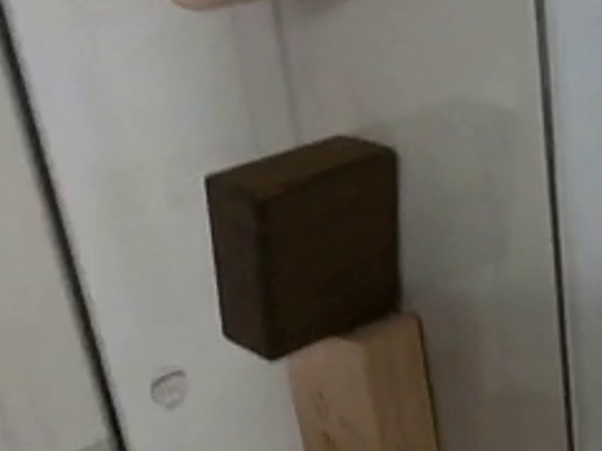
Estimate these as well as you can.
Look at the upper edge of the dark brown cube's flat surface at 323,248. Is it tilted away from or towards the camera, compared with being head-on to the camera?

Towards the camera.

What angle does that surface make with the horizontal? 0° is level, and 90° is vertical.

81 deg.

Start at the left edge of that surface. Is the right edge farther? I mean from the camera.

Yes.

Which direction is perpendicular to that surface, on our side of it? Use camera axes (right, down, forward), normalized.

[0.53, 0.24, -0.81]

